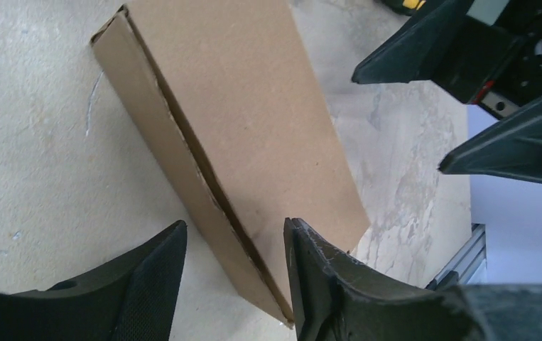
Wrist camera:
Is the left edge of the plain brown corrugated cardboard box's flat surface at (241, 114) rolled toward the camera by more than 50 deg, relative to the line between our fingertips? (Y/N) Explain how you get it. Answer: Normal (right, down, forward): (0.69, 0.00, -0.72)
Line between the fingertips: (1.00, 0.01, 0.06)
Result: N
